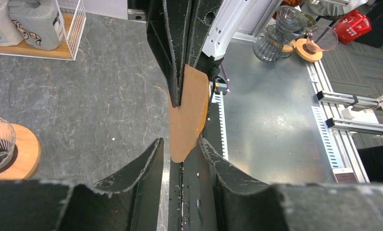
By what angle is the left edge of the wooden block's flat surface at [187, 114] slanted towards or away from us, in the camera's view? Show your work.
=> Normal (right, down, forward): (-0.93, 0.01, -0.36)
Result: away by 70°
